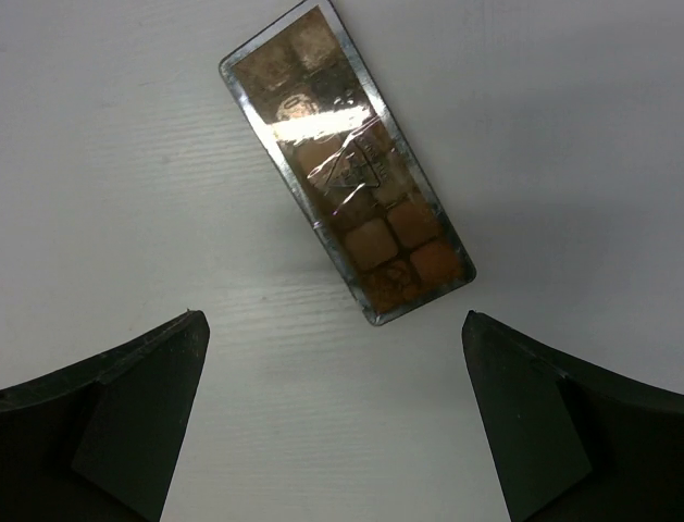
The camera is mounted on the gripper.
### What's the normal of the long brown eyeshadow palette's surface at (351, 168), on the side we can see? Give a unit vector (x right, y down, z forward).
(-0.09, 0.27, -0.96)

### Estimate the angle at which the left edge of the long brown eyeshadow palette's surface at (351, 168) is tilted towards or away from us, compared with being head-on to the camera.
4° away from us

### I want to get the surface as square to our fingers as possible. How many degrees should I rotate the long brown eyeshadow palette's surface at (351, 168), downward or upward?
turn it 34° downward

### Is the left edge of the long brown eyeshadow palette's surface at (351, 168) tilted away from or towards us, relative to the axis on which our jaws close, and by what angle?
5° away from us

